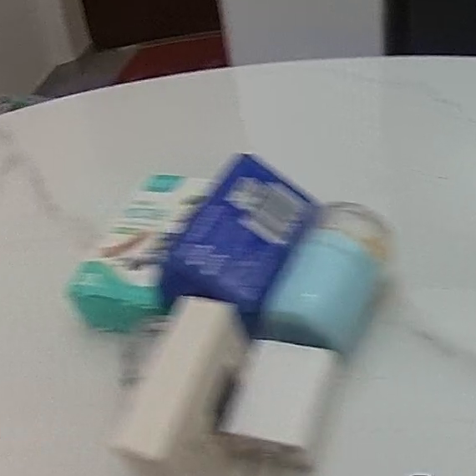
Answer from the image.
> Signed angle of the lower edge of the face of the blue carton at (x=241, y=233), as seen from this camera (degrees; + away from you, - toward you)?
-35
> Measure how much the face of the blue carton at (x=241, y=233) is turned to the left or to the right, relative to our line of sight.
right by 17°
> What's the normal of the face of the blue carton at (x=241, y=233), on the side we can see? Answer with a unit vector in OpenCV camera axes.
[0.23, -0.56, -0.80]
